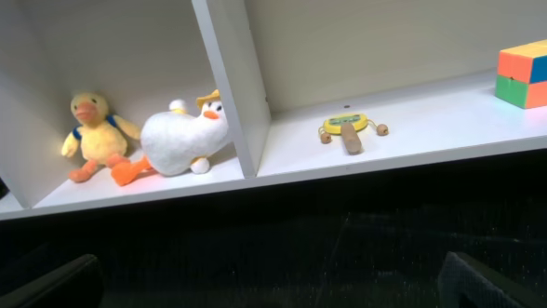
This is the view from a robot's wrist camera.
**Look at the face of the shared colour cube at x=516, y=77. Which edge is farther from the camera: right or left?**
Left.

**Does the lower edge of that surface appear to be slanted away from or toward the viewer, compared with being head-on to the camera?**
Away.

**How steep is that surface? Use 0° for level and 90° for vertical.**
88 degrees.

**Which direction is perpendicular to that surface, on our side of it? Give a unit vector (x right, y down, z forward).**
[-0.97, 0.22, 0.13]

